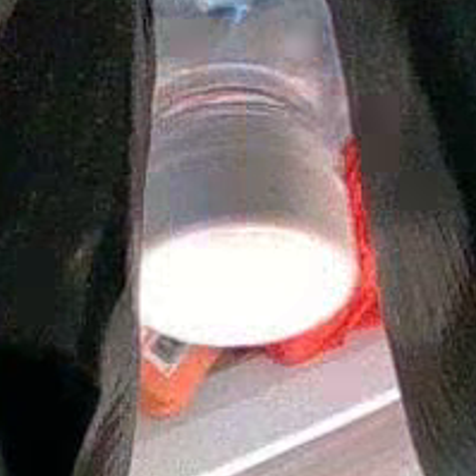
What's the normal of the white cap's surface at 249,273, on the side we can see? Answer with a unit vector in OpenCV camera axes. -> [-0.01, 0.75, -0.67]
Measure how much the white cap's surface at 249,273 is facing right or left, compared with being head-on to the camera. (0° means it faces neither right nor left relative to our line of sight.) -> 0°
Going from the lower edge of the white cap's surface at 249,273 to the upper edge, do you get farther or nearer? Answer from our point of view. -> nearer
